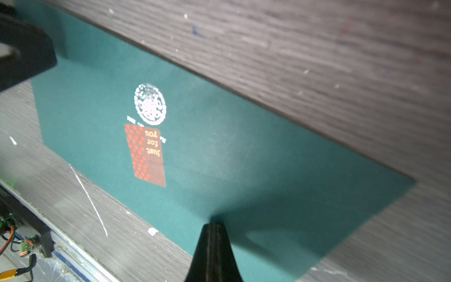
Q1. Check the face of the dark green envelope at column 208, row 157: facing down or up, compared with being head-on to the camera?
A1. down

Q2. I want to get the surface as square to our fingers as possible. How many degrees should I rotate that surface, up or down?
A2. turn it down by 4 degrees

